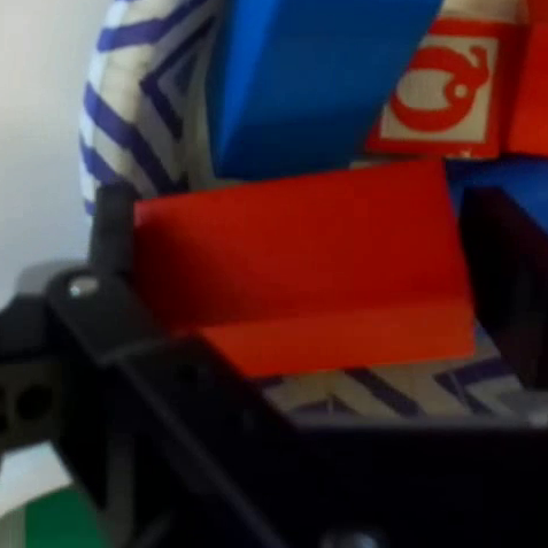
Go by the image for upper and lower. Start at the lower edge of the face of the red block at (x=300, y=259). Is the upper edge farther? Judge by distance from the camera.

Yes

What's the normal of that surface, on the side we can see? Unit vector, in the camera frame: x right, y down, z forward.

x=-0.01, y=-0.34, z=-0.94

